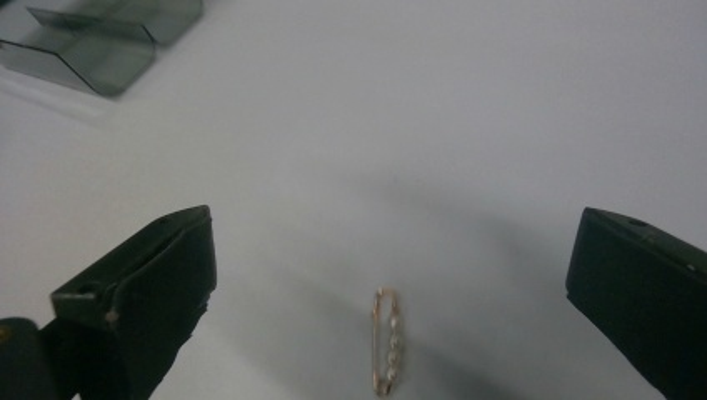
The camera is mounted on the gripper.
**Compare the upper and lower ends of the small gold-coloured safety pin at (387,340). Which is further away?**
upper

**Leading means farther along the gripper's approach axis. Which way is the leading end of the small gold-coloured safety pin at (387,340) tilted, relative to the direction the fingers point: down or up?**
up

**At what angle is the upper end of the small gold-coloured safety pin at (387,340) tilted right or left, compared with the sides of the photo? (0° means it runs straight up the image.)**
2 degrees left

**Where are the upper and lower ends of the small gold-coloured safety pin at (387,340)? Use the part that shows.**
(385,289) and (389,397)

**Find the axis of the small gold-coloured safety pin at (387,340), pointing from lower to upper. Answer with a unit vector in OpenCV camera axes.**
(0.00, -0.84, 0.54)

